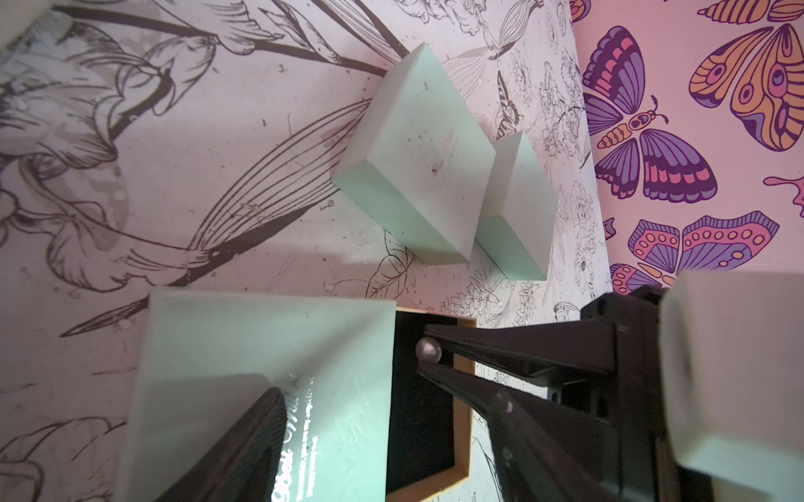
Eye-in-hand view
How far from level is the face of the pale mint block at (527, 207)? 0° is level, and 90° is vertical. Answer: 1°.
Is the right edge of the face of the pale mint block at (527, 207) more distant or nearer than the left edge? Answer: More distant.
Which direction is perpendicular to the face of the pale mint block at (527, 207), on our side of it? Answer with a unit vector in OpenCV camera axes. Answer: (0.68, -0.07, -0.73)
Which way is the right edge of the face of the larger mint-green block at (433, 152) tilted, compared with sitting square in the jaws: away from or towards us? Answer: Away.
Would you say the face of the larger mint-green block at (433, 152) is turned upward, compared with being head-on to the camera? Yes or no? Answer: Yes.
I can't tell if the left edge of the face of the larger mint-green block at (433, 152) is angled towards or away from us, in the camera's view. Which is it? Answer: Towards.
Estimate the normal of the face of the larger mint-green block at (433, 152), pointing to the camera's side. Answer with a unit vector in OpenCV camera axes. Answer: (0.68, -0.08, -0.73)
